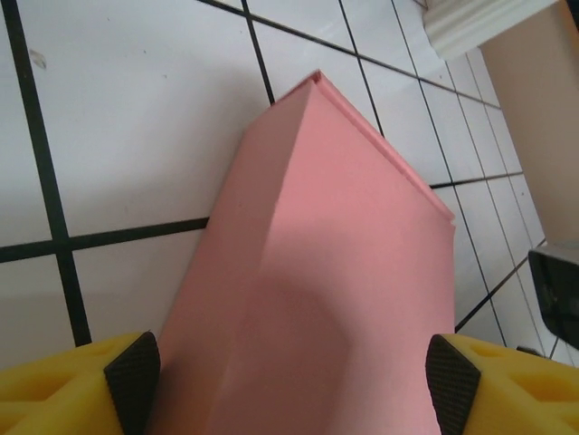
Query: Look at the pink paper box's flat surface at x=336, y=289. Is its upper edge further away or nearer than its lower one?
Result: further away
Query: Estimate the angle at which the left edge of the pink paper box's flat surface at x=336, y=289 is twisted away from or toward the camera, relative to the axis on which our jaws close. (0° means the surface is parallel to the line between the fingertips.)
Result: 43° toward
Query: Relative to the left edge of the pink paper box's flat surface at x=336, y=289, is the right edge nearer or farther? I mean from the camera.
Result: farther
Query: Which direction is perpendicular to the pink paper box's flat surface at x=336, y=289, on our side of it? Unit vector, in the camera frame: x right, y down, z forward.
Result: x=0.68, y=-0.24, z=-0.70
